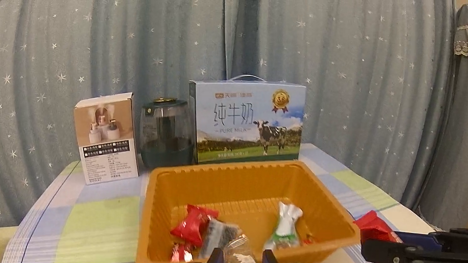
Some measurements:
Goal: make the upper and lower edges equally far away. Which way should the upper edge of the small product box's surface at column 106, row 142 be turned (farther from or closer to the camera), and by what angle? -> turn it farther from the camera by 15 degrees
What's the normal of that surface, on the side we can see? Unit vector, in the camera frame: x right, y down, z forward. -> [0.34, 0.23, -0.91]
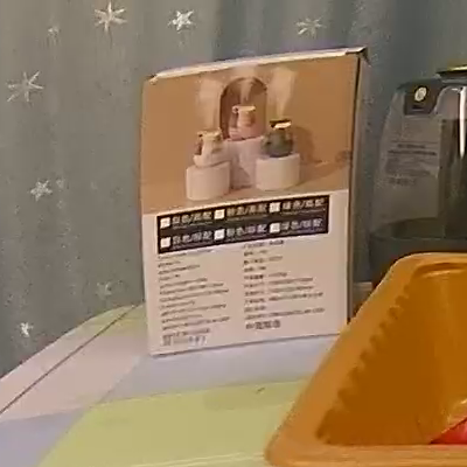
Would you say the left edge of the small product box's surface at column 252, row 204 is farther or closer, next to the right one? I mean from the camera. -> farther
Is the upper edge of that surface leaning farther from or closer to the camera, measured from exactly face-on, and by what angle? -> closer by 5 degrees
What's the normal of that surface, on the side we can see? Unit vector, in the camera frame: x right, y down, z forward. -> [-0.20, 0.11, -0.97]
